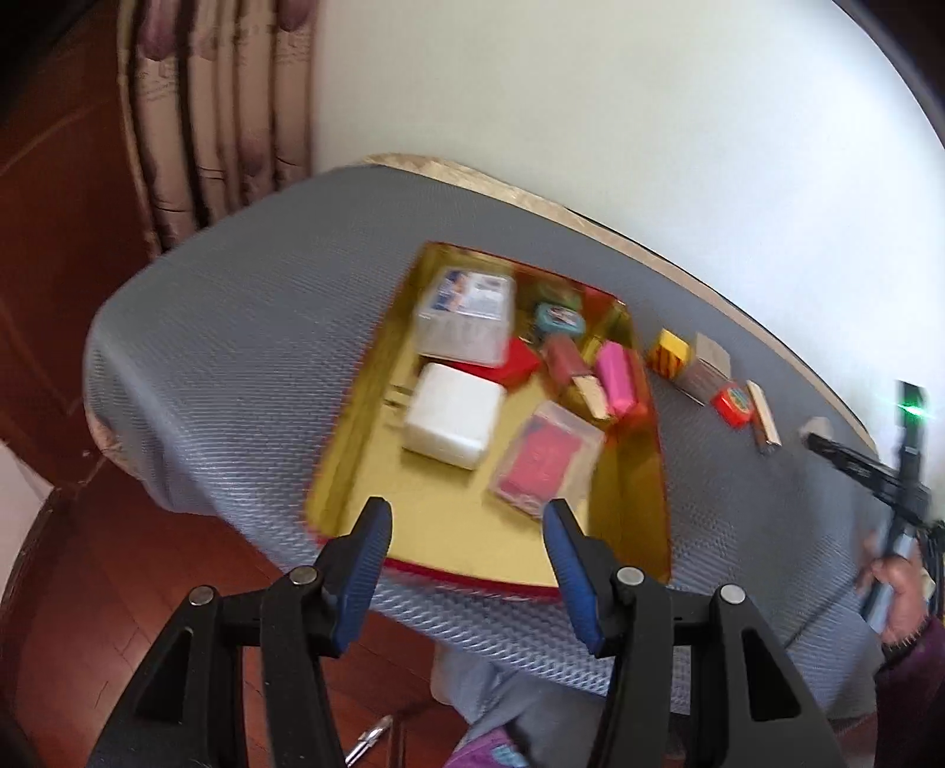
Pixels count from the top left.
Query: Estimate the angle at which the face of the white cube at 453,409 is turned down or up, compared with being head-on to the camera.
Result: up by 34 degrees
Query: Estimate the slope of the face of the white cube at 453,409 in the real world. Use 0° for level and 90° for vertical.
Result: 1 degree
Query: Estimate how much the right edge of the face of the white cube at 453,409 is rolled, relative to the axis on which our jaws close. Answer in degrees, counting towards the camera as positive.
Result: -8
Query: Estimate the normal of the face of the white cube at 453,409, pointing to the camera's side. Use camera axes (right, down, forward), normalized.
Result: x=0.17, y=-0.61, z=-0.77
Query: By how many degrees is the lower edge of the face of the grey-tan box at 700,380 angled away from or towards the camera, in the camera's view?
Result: away by 36 degrees
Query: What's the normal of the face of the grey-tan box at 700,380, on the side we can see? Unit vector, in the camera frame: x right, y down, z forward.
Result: x=-0.52, y=0.60, z=-0.61
